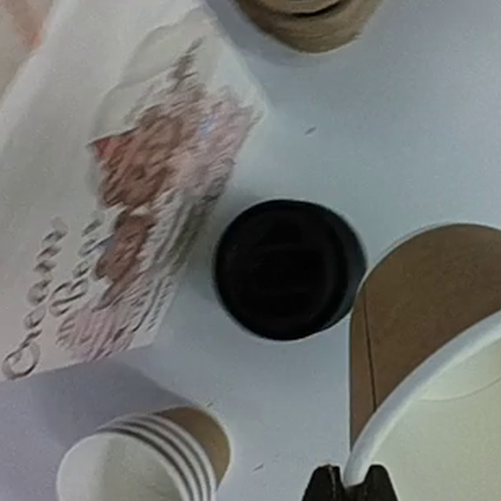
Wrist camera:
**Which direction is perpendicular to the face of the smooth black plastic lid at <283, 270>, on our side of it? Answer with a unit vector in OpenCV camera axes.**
(-0.17, -0.12, -0.98)

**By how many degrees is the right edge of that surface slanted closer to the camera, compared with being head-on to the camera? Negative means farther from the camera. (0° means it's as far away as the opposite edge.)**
6

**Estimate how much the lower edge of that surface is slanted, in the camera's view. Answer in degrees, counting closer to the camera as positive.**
5

